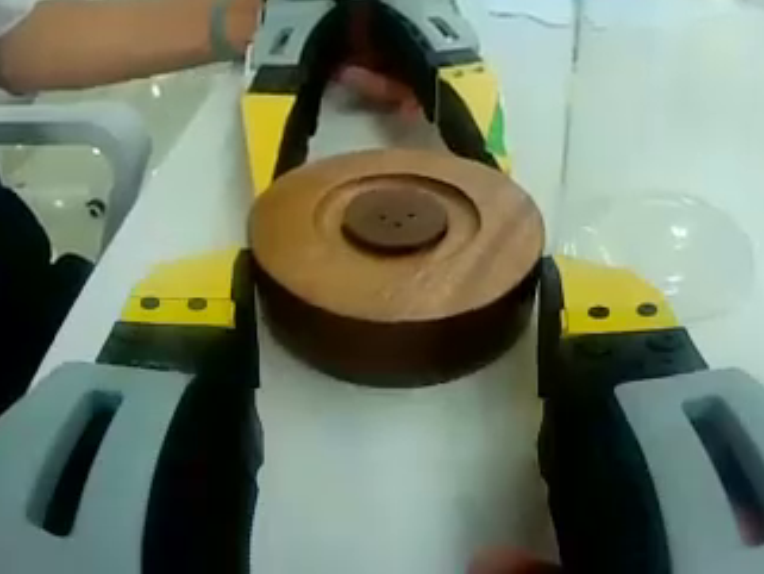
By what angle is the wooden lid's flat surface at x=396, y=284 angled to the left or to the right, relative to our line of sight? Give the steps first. Normal (right, down, forward): (-0.04, -0.70, -0.72)
Result: to the left by 2 degrees
